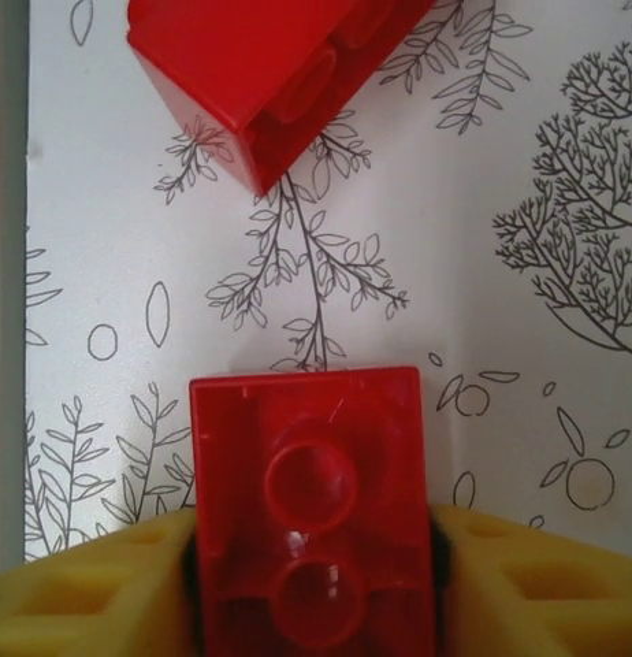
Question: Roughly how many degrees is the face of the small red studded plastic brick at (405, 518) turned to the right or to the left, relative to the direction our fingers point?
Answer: 2 degrees to the right

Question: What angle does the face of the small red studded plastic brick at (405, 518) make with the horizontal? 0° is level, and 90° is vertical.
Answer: 3 degrees

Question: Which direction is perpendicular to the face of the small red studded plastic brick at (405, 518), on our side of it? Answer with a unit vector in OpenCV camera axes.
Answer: x=0.04, y=-0.07, z=-1.00

